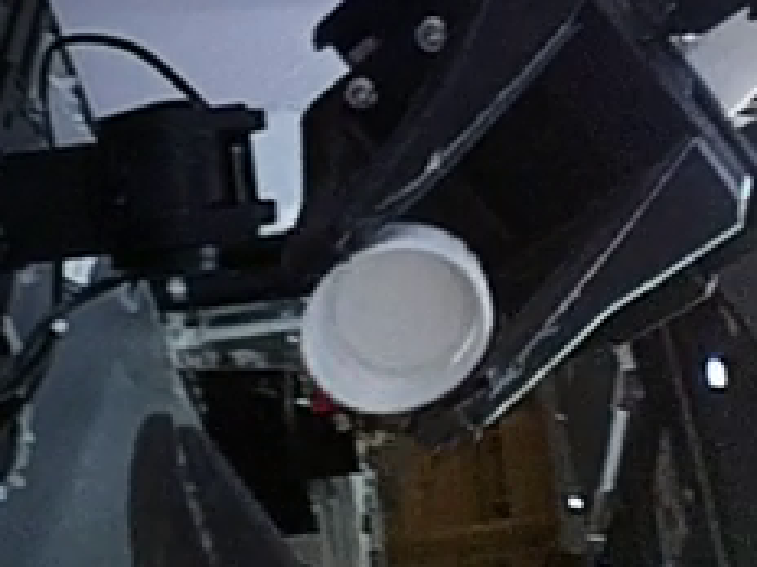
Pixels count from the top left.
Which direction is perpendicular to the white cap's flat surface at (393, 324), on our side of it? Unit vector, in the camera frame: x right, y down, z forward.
(0.08, 0.22, -0.97)
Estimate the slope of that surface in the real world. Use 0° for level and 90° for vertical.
85 degrees
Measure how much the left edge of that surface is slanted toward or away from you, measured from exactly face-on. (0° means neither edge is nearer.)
Toward by 5 degrees
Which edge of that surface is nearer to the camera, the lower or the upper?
Upper
